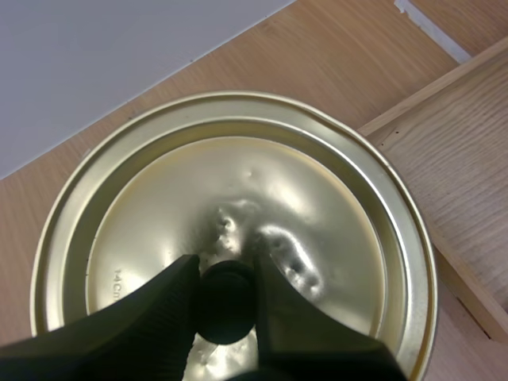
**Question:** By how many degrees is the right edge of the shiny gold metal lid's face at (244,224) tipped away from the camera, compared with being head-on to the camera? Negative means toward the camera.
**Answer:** -4

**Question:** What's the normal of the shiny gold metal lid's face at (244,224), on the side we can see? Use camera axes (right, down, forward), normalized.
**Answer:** [-0.04, -0.06, -1.00]

